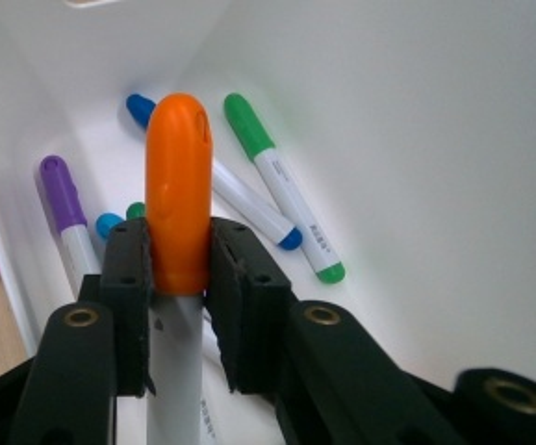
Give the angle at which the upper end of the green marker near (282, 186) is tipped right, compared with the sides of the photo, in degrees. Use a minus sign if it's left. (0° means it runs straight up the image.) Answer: -31
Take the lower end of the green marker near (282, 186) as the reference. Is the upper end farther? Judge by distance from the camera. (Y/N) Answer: Y
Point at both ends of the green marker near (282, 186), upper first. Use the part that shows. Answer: (228, 96) and (338, 281)
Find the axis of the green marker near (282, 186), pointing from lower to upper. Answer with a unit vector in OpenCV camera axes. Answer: (-0.47, -0.87, 0.16)
